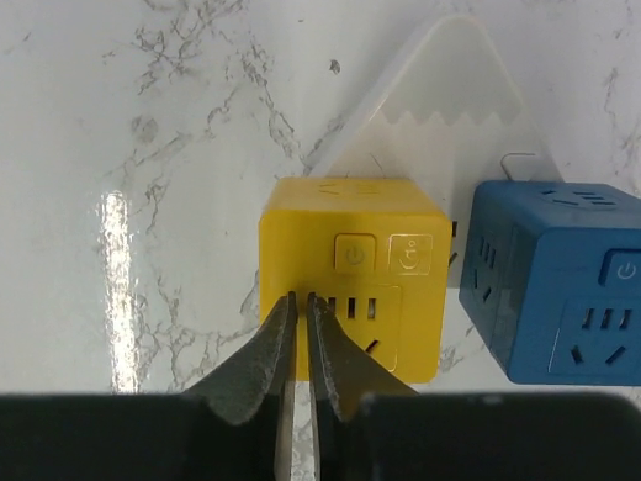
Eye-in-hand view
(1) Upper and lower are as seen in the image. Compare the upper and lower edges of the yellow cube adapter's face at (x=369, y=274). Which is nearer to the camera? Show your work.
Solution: Normal (right, down, forward): [0.02, 0.24, -0.97]
Result: upper
